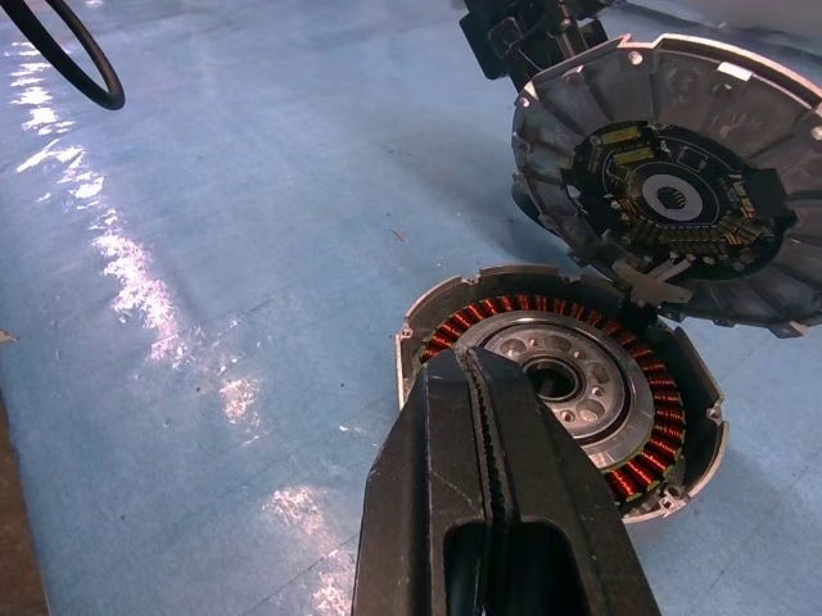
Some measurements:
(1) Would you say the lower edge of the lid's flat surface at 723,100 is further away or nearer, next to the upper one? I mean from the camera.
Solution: further away
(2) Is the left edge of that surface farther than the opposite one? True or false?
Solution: true
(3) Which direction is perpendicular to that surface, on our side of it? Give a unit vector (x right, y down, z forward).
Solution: x=-0.61, y=0.78, z=-0.15
